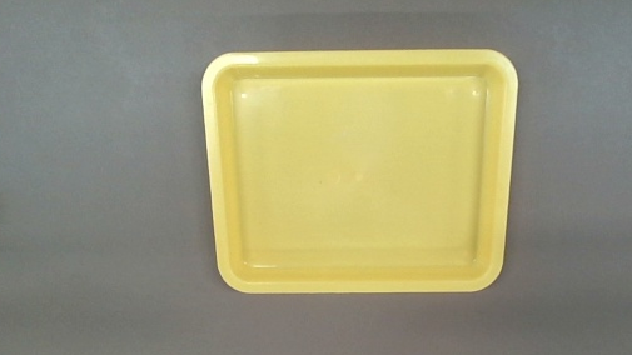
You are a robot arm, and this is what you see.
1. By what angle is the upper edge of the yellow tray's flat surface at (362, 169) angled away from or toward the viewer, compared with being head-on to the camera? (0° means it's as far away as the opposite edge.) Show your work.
Normal (right, down, forward): [-0.08, 0.10, -0.99]
Result: 5 deg toward the viewer.
